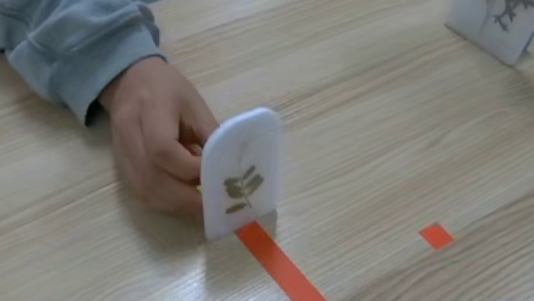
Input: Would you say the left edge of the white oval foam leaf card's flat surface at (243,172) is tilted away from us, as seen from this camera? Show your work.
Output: Normal (right, down, forward): (0.58, 0.53, -0.62)
Result: no
